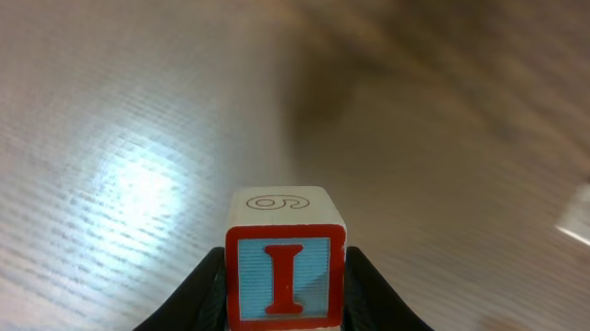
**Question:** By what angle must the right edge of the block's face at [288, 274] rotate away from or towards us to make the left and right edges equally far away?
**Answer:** Turn it towards us by 6°

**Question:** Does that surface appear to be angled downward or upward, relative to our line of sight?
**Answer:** Down

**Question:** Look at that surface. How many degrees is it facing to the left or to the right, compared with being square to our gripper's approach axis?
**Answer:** Right by 5°

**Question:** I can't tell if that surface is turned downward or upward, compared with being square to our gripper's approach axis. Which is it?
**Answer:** Up

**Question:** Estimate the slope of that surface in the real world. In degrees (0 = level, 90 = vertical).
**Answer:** 4°

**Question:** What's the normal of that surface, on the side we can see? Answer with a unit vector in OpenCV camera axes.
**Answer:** [0.11, 0.19, -0.97]

